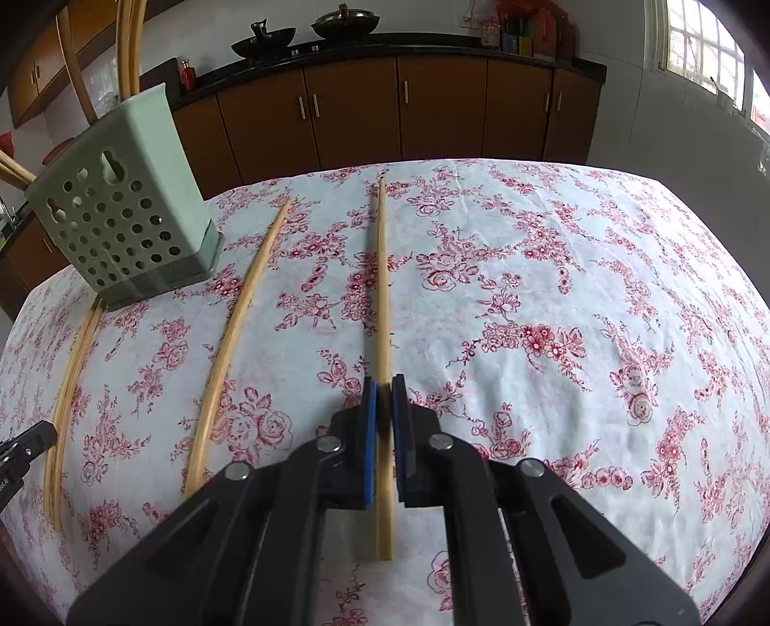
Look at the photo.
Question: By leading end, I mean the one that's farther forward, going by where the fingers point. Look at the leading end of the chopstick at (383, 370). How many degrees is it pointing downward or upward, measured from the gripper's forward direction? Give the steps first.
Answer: Ends: upper (381, 177); lower (385, 560)
Axis, lower to upper (right, down, forward): (-0.01, -0.78, 0.63)
Fingers: (-0.01, -0.25, 0.97)
Result: Upward by 37 degrees

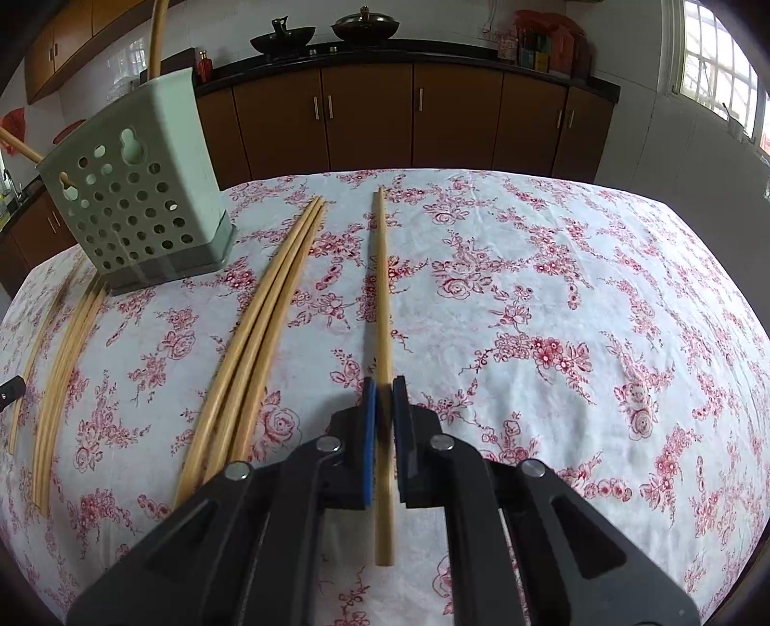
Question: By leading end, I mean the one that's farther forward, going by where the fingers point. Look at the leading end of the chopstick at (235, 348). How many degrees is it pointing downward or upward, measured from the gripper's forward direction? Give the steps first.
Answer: Ends: upper (317, 196); lower (181, 509)
Axis, lower to upper (right, down, forward): (0.12, -0.76, 0.64)
Fingers: (-0.01, -0.25, 0.97)
Result: Upward by 35 degrees

